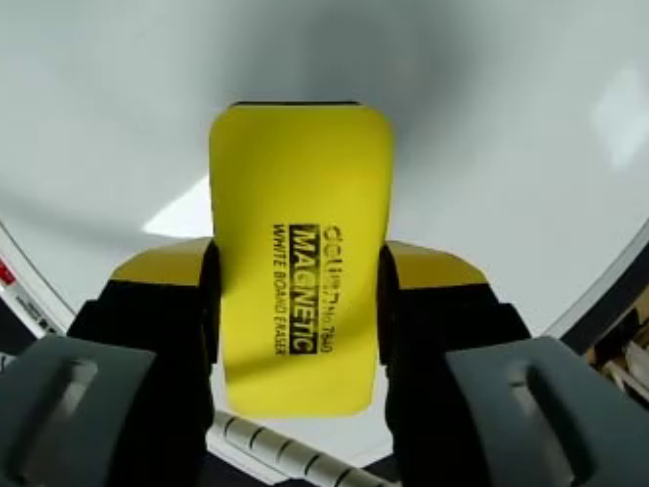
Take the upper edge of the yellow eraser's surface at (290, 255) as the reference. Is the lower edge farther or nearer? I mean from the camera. Farther
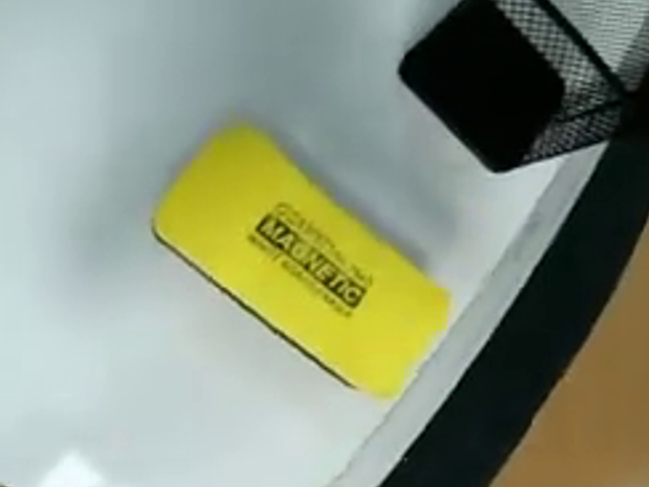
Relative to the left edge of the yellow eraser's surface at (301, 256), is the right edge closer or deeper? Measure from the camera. Deeper
